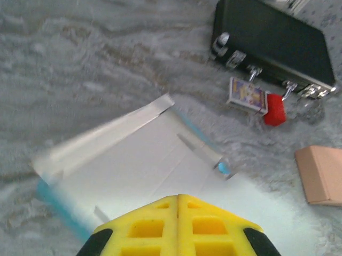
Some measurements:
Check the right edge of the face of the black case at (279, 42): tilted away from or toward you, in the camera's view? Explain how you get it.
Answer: Normal (right, down, forward): [0.30, -0.39, -0.87]
Result: away
